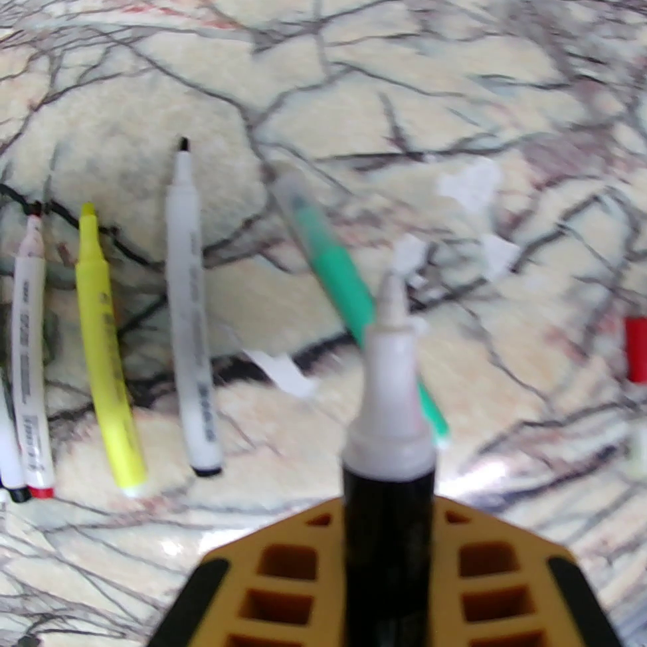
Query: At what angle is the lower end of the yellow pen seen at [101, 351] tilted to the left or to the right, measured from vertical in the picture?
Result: right by 9 degrees
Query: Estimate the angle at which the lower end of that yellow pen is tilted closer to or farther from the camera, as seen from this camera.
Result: farther by 1 degree
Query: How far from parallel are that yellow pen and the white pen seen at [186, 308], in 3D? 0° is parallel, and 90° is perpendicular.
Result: 6 degrees
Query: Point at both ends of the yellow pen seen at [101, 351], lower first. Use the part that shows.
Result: [137, 496] and [88, 202]
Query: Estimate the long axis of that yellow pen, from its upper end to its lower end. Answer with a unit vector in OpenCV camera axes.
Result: [0.16, 0.99, 0.03]
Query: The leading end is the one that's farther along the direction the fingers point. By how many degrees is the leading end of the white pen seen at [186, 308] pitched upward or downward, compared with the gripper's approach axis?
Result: up by 56 degrees
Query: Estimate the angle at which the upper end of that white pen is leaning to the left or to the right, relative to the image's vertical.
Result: left by 3 degrees
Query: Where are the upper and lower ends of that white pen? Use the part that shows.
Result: [187, 137] and [207, 476]
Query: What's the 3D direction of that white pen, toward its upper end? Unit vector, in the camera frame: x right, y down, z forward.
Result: [-0.10, -0.99, 0.06]
